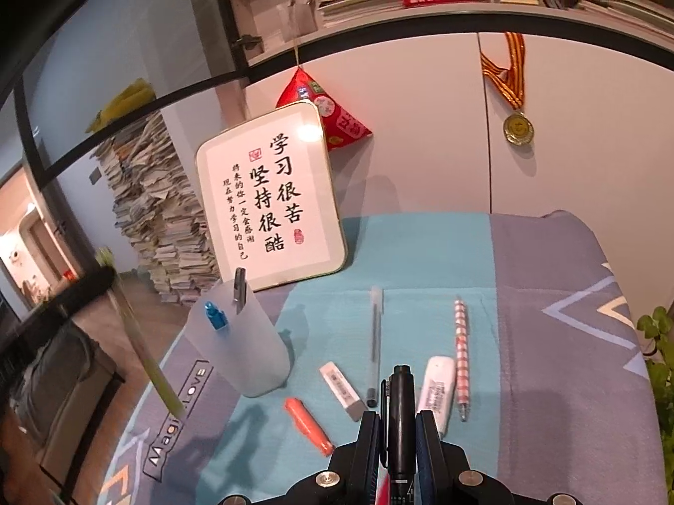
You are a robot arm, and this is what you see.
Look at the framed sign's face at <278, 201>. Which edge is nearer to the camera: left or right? Right
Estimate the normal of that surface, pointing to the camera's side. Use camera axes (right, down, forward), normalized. [-0.20, 0.14, -0.97]
